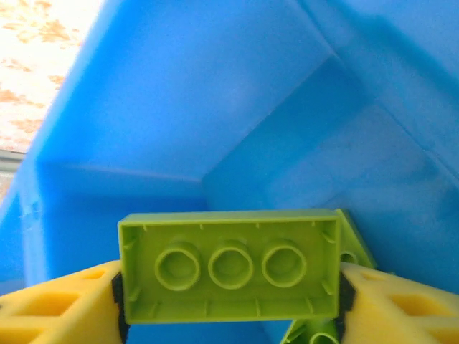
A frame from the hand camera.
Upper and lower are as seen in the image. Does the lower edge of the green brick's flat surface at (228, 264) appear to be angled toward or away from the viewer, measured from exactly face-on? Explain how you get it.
Normal (right, down, forward): x=-0.02, y=0.07, z=-1.00
Result: Away from the viewer.
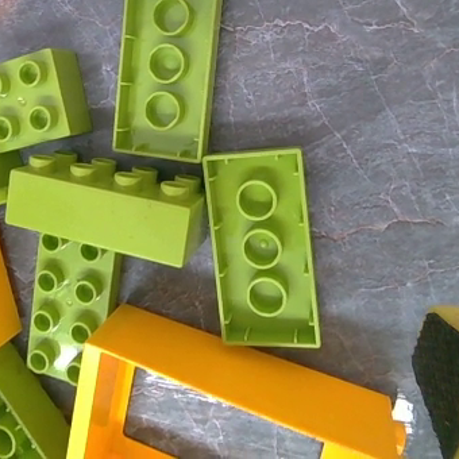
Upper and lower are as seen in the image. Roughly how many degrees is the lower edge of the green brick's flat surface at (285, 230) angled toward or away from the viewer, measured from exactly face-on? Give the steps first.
Normal (right, down, forward): x=-0.20, y=0.27, z=-0.94
Result: Away from the viewer by 16°.
